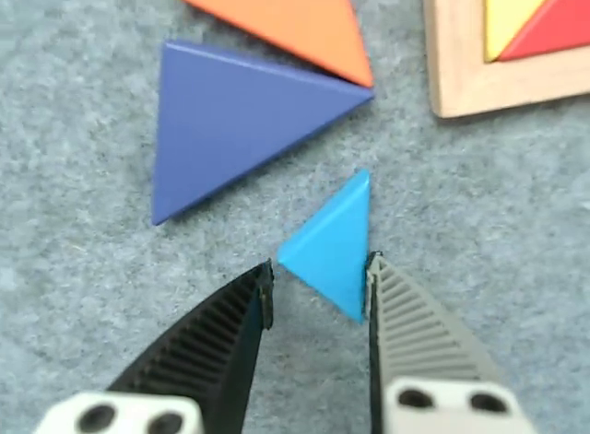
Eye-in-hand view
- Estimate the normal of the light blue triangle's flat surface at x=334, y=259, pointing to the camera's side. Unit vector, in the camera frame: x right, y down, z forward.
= (-0.03, 0.43, -0.90)
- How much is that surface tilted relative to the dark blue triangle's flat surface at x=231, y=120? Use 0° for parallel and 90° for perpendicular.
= 3 degrees.
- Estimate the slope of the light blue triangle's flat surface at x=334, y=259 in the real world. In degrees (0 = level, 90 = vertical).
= 2 degrees.
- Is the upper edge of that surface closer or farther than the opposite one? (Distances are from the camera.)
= Closer.
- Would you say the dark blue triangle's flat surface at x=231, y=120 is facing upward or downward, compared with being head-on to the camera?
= Downward.
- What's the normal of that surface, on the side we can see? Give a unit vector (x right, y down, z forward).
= (-0.03, 0.48, -0.88)
